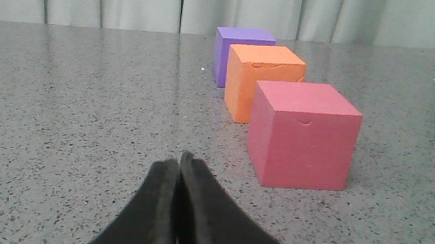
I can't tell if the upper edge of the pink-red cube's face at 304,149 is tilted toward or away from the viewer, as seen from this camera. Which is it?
toward
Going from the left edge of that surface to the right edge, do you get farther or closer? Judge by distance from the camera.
farther
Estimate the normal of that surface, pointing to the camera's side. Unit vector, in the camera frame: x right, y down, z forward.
[0.09, 0.43, -0.90]
